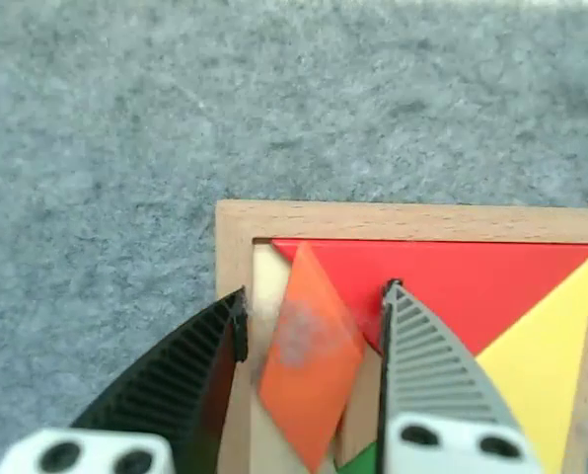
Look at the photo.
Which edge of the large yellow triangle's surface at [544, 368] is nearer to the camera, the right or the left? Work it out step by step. Normal (right, down, forward): (0.13, 0.20, -0.97)
Result: The left edge.
